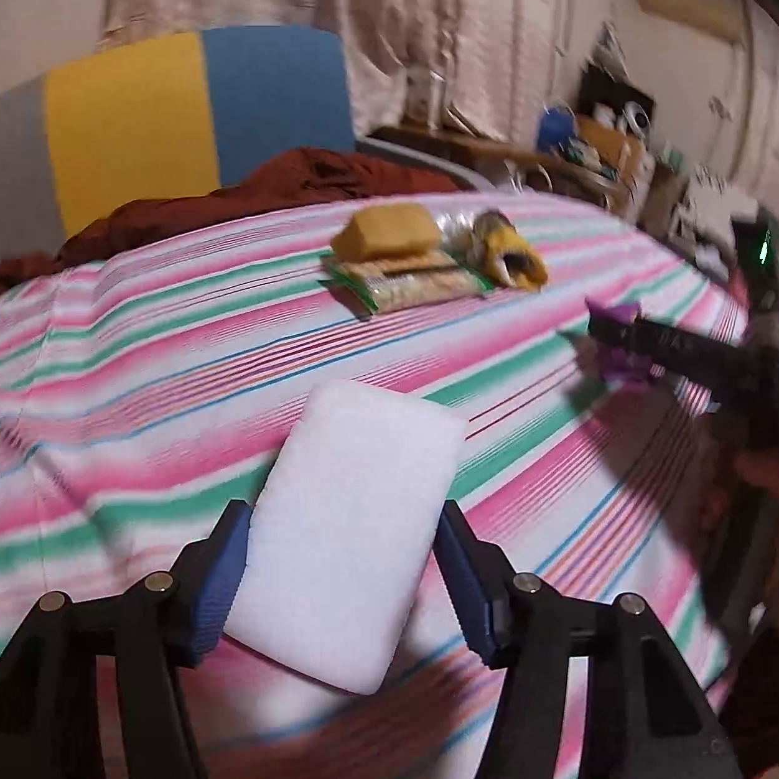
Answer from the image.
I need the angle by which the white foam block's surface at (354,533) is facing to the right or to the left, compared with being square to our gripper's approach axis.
2 degrees to the left
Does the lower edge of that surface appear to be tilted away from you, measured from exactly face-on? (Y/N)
N
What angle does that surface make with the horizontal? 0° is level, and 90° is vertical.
13 degrees
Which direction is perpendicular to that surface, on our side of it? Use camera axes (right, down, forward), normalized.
(0.09, -0.52, -0.85)
